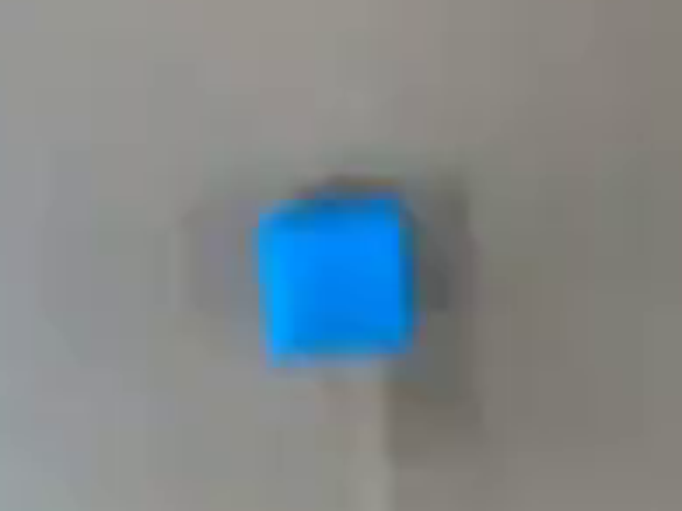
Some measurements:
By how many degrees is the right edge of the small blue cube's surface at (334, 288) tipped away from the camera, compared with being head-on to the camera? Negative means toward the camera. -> -5
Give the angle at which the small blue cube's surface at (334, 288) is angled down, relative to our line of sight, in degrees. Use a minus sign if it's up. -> 10
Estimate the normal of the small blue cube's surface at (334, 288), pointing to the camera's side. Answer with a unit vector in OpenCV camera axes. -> x=-0.08, y=0.14, z=-0.99
